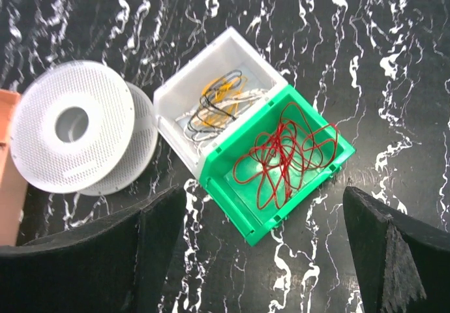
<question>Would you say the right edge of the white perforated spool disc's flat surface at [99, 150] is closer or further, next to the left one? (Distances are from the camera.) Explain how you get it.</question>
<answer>Normal (right, down, forward): [-0.29, -0.19, -0.94]
Result: closer</answer>
